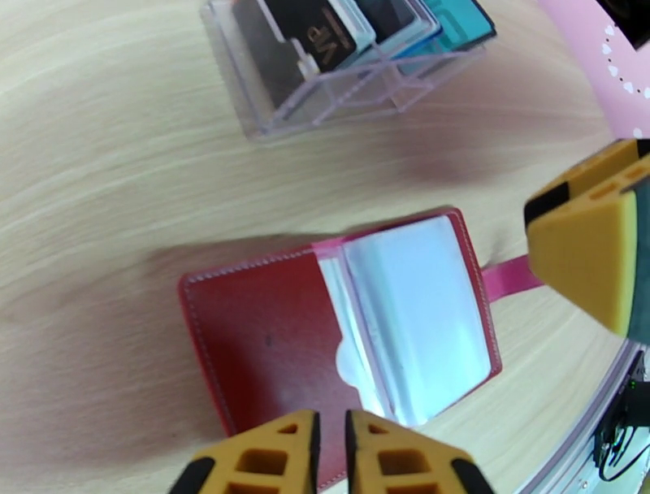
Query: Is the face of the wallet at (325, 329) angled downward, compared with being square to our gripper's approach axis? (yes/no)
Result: no
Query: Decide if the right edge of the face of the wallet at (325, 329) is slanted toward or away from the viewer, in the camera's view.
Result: away from the viewer
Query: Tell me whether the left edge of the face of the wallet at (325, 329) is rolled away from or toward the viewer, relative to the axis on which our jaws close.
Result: toward the viewer
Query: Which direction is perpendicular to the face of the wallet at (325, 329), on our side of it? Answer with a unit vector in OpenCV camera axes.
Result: [0.37, -0.18, -0.91]
